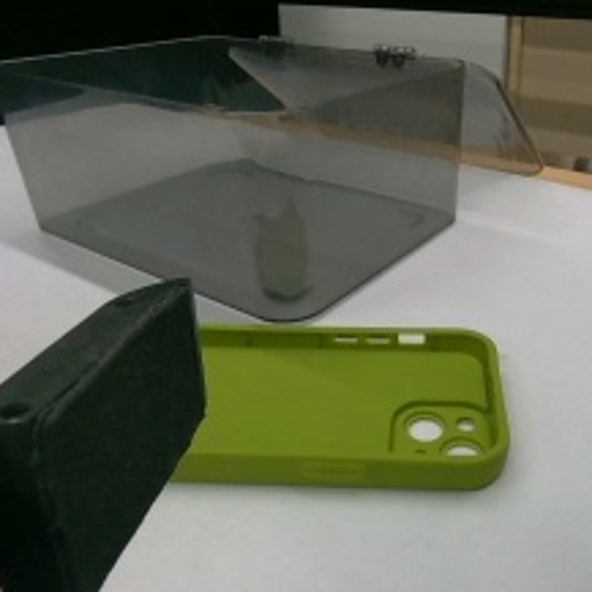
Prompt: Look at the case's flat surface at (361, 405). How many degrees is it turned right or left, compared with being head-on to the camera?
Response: Left by 5 degrees

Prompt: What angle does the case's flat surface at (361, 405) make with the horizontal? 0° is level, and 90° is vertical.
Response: 1 degree

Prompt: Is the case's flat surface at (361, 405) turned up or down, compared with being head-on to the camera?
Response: Up

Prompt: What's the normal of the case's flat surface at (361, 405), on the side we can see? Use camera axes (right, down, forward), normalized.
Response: [-0.10, -0.85, -0.51]

